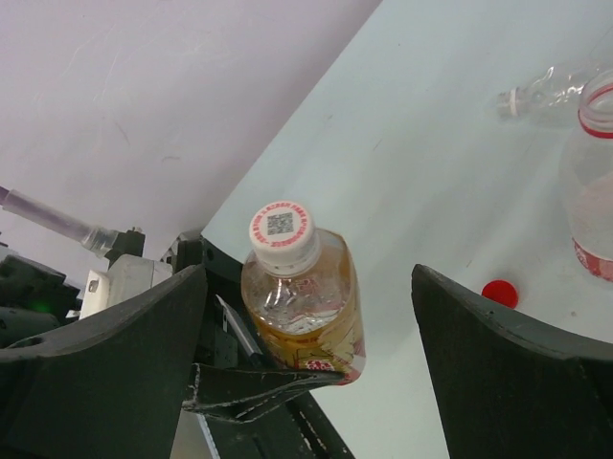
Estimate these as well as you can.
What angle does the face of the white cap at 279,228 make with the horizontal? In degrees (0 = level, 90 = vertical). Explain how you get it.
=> Normal (right, down, forward): x=-0.14, y=-0.53, z=-0.84
Up: x=-0.59, y=-0.42, z=-0.69
Result: 28 degrees
